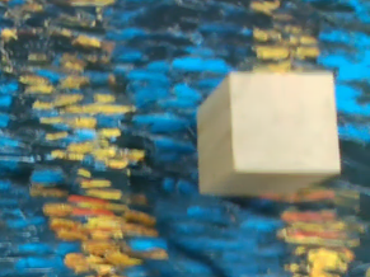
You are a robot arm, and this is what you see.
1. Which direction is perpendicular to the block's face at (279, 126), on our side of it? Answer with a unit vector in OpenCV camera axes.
[0.26, -0.29, -0.92]
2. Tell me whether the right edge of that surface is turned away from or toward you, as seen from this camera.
away from me
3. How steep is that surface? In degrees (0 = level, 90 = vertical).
1°
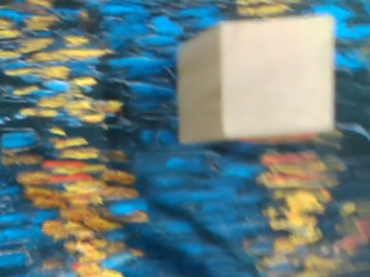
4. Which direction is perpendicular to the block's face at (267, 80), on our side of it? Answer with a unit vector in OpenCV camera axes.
[0.35, -0.03, -0.94]
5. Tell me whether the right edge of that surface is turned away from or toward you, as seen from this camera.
away from me
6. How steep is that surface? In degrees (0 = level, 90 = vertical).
1°
